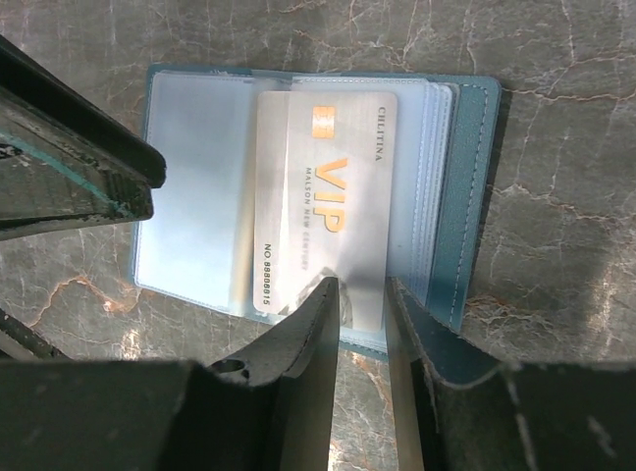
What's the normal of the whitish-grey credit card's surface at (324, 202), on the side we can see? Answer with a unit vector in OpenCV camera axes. (-0.44, 0.13, -0.89)
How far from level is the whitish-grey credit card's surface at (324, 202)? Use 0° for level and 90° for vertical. 6 deg
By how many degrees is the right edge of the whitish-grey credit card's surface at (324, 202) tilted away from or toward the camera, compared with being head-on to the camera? 25 deg toward the camera
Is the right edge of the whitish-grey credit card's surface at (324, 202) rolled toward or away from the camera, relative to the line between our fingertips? toward the camera
